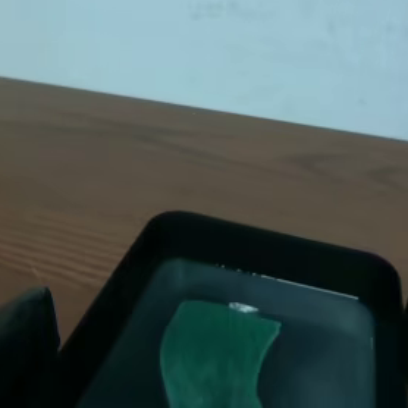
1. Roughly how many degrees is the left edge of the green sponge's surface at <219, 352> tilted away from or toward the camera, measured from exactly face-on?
3° toward
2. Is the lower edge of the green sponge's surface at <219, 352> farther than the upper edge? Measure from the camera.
No
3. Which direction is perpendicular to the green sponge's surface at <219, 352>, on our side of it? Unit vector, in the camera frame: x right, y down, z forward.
(0.03, -0.75, -0.66)
